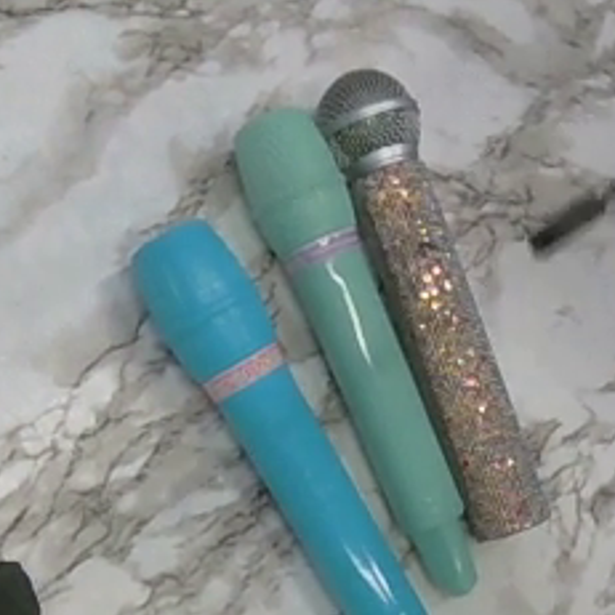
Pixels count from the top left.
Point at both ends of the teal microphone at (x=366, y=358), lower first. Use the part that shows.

(x=464, y=593) and (x=264, y=113)

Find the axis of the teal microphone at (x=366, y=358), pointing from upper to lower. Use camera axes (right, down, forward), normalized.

x=0.38, y=0.92, z=-0.06

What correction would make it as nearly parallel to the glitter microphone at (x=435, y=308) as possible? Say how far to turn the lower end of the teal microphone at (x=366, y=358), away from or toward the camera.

Turn it 3 degrees toward the camera.

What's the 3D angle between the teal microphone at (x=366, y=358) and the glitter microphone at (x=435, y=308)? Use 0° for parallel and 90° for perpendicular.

4 degrees.

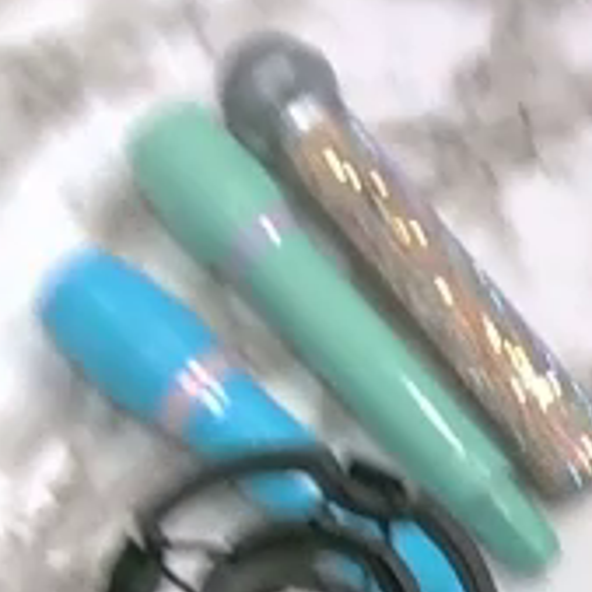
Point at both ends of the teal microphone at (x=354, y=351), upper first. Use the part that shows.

(x=142, y=123) and (x=548, y=562)

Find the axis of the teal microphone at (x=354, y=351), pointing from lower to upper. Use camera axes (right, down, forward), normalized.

x=-0.65, y=-0.71, z=0.28

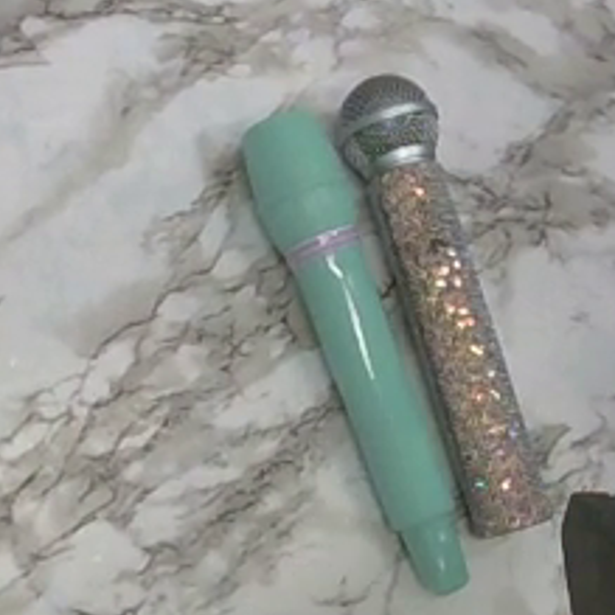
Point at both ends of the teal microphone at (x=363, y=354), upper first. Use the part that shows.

(x=270, y=117) and (x=455, y=590)

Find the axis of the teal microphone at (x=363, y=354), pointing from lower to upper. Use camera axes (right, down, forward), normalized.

x=-0.36, y=-0.93, z=0.09

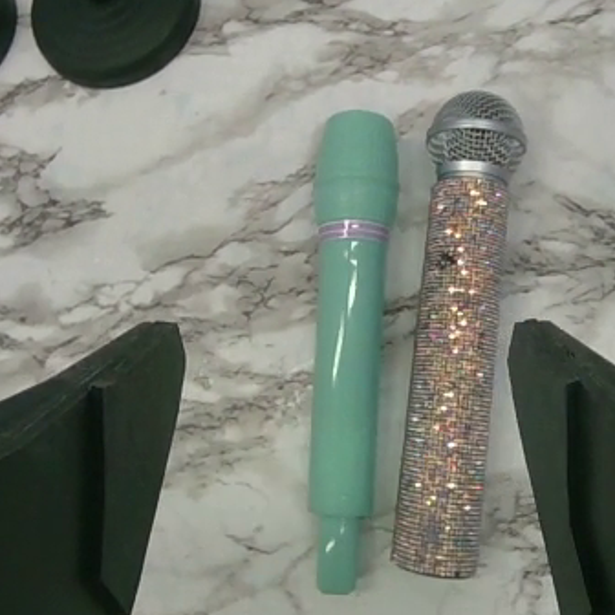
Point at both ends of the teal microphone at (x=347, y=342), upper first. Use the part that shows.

(x=360, y=110) and (x=333, y=594)

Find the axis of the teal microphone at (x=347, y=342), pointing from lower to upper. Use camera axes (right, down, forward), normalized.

x=0.06, y=-0.99, z=0.10

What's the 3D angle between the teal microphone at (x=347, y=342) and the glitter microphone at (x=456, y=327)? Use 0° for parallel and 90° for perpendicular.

4 degrees.

